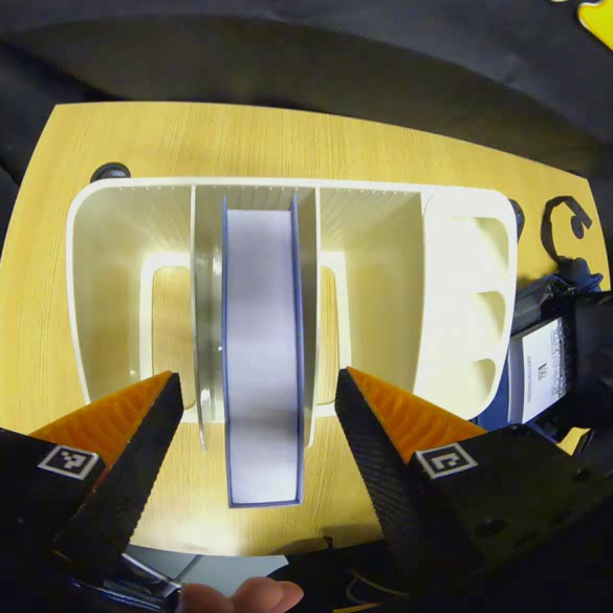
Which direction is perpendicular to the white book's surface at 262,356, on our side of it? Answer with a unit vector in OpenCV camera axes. [0.20, -0.03, -0.98]
